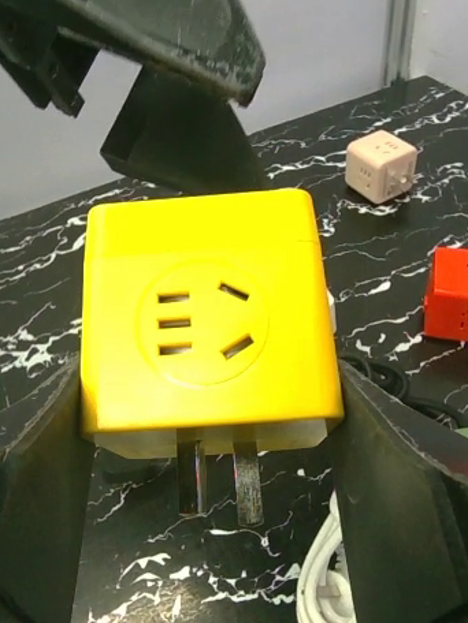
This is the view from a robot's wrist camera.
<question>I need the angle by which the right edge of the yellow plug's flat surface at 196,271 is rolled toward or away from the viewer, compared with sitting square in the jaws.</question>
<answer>Toward the viewer by 2°</answer>
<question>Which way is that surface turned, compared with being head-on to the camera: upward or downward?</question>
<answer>Upward</answer>
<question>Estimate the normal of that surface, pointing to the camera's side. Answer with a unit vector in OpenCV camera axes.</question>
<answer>(-0.03, -0.36, -0.93)</answer>
